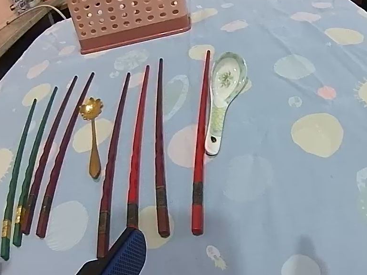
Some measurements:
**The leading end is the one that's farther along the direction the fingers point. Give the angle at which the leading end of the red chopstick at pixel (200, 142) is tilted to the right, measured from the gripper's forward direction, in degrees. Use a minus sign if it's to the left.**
-7

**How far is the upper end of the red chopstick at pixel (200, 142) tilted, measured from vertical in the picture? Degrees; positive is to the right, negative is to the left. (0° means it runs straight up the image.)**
4

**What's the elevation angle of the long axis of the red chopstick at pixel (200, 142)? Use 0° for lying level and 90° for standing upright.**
0°

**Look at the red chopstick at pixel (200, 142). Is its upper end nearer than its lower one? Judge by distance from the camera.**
No

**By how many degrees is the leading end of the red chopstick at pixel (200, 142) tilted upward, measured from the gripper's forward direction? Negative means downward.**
33

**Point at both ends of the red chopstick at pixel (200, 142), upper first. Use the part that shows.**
(208, 50) and (196, 235)

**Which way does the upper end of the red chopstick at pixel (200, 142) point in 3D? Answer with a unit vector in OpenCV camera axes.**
(0.09, -0.71, 0.70)

